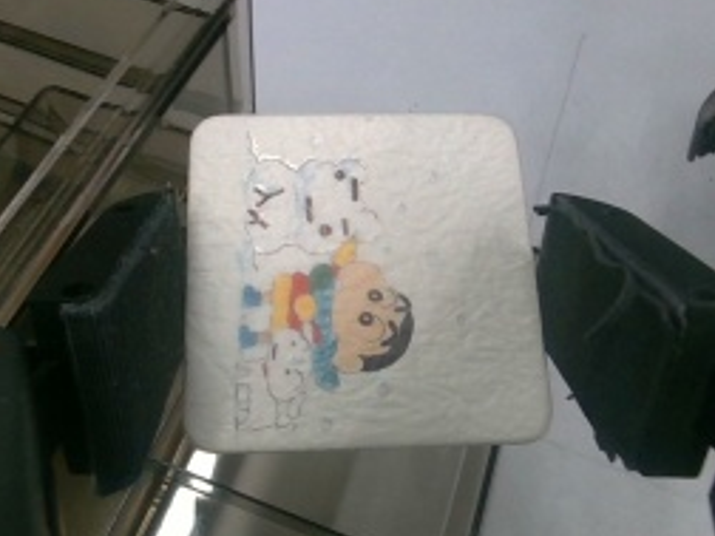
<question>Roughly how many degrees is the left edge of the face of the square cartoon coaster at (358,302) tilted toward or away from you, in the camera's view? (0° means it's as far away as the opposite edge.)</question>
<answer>toward by 6°</answer>
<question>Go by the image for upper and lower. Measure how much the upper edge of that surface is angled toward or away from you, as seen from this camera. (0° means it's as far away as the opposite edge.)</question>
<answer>away by 10°</answer>
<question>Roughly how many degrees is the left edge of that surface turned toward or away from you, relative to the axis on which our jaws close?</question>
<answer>toward by 2°</answer>
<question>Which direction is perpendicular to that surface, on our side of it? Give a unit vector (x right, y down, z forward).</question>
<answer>(0.10, -0.23, -0.97)</answer>
